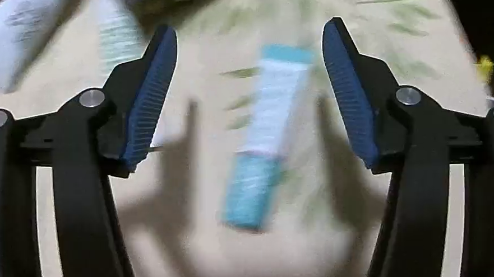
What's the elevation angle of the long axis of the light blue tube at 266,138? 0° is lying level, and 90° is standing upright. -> 5°
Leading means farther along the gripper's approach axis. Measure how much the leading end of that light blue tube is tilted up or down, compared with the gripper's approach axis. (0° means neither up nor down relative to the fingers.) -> up by 26°
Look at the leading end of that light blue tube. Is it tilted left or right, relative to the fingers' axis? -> right
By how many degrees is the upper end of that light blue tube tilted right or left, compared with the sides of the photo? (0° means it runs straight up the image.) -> right by 17°
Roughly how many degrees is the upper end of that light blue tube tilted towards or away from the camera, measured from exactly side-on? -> away from the camera by 18°
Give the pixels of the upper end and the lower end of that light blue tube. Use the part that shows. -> 292,45 and 238,228
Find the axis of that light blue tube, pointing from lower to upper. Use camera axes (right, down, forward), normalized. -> (0.28, -0.92, 0.27)
